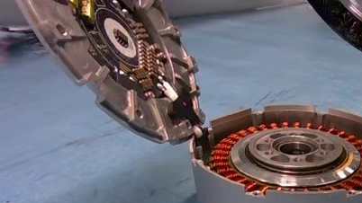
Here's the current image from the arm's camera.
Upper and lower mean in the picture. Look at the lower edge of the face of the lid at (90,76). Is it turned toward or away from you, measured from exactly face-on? toward
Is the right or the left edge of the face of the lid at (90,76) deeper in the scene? right
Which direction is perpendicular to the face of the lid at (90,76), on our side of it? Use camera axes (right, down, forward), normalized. (0.77, -0.50, -0.40)
